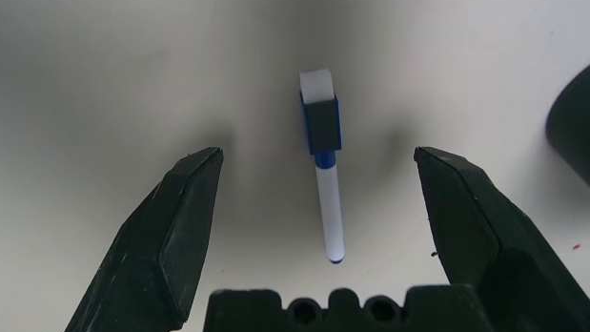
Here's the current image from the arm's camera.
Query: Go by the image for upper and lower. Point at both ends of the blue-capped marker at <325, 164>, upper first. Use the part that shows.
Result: <316, 70> and <336, 263>
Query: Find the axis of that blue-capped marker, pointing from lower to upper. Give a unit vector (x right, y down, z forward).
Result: [-0.12, -0.69, -0.71]
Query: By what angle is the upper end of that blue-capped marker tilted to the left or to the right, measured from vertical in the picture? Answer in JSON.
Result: {"direction": "left", "degrees": 6}
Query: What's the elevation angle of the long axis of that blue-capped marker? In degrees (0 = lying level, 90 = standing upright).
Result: 3 deg.
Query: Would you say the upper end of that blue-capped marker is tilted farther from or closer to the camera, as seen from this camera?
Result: Closer.
